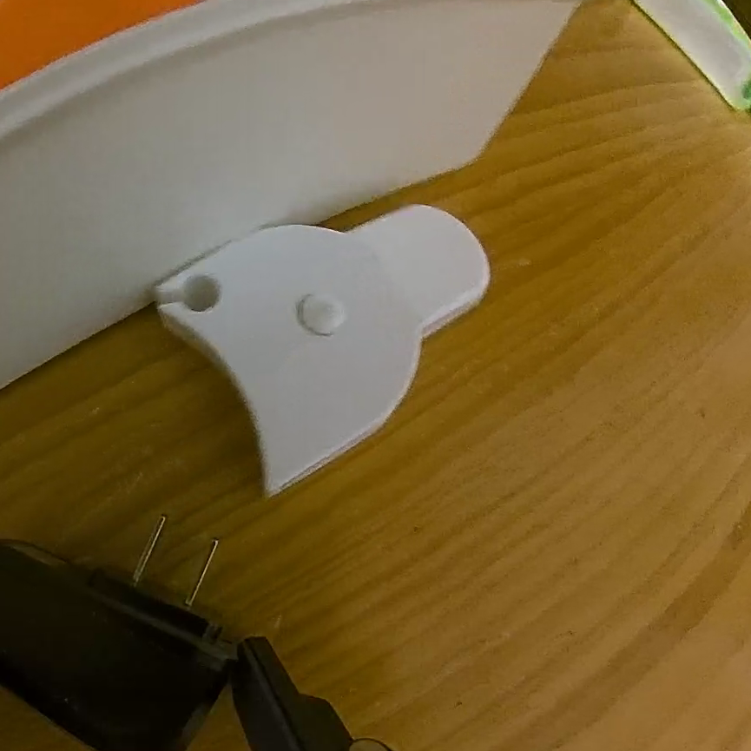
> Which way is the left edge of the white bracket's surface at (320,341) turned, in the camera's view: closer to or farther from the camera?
closer to the camera
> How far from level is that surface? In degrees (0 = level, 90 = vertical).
2 degrees
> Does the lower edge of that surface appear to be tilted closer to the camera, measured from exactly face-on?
yes
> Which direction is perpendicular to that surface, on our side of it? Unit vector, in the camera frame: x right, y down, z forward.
(0.25, -0.28, -0.93)
